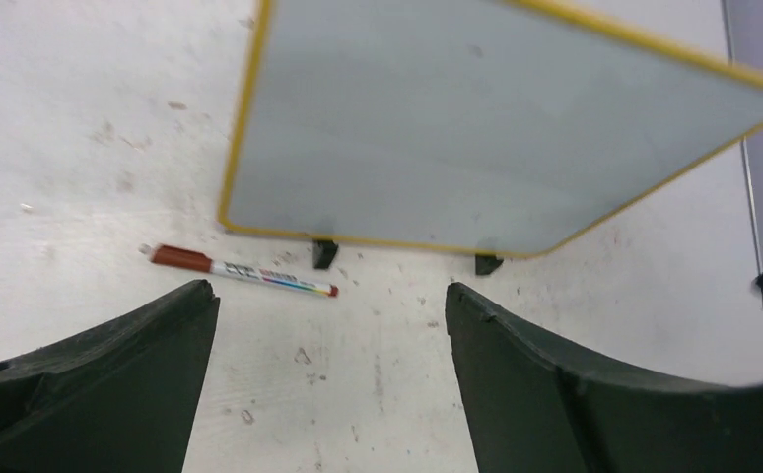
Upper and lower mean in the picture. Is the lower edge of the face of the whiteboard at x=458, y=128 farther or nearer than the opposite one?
farther
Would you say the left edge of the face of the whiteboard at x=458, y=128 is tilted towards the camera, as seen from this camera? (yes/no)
yes
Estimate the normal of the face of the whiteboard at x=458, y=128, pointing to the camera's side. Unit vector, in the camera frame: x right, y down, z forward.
(0.12, 0.88, -0.46)
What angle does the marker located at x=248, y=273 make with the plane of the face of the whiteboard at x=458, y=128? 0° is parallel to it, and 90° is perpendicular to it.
8 degrees
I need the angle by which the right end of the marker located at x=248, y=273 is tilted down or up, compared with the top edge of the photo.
down by 12 degrees
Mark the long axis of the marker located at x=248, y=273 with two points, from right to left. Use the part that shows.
x=337, y=292 and x=151, y=252
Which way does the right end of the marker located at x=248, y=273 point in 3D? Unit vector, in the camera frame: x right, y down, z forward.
(0.89, 0.24, 0.39)
